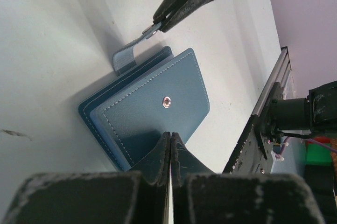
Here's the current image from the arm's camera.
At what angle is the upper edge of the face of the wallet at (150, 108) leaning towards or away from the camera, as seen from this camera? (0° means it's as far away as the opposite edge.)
0 deg
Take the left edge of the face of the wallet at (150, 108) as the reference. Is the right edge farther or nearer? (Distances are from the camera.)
farther
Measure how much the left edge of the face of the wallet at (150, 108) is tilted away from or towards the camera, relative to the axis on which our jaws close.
49 deg towards
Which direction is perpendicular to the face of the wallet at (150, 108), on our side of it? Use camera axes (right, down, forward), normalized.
[0.74, 0.02, -0.67]
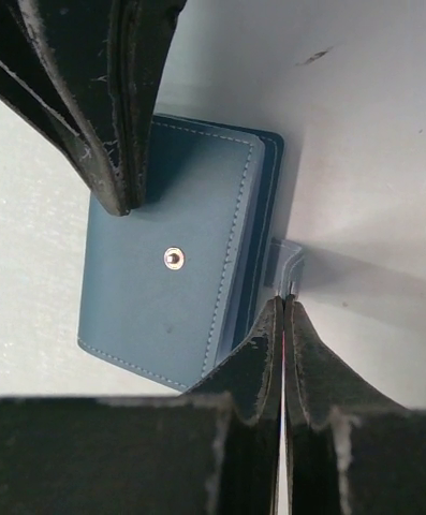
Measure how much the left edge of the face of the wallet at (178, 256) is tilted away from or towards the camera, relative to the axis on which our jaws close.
17 deg away
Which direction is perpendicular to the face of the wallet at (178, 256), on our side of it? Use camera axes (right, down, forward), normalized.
[-0.43, 0.13, -0.89]
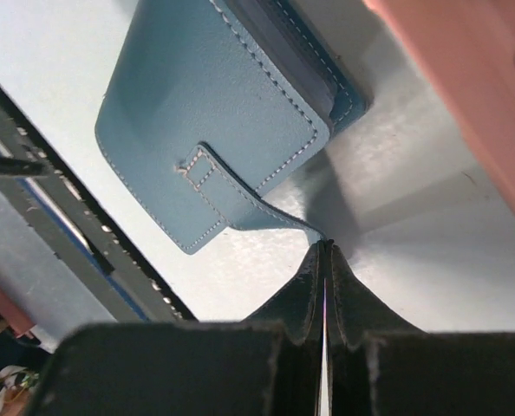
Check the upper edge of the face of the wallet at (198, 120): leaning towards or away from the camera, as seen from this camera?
towards
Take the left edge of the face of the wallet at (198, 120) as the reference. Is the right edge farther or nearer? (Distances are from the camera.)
nearer
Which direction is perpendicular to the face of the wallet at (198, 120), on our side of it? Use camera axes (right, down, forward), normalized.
[-0.59, 0.48, -0.65]
